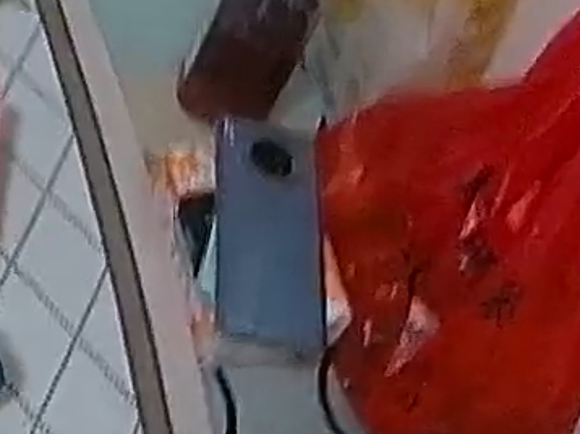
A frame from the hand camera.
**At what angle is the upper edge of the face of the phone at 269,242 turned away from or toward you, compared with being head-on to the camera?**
away by 32°

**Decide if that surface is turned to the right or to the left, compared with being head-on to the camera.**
right

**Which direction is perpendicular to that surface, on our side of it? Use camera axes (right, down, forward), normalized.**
x=0.46, y=-0.50, z=-0.74

